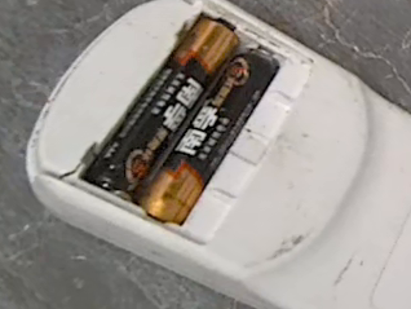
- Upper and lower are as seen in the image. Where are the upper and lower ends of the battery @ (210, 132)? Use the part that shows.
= (262, 51) and (155, 220)
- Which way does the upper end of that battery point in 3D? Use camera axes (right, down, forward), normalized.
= (0.46, -0.83, 0.33)
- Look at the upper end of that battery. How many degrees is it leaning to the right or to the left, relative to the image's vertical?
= to the right by 32°
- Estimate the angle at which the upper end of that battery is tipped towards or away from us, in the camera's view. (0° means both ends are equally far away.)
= away from us by 20°
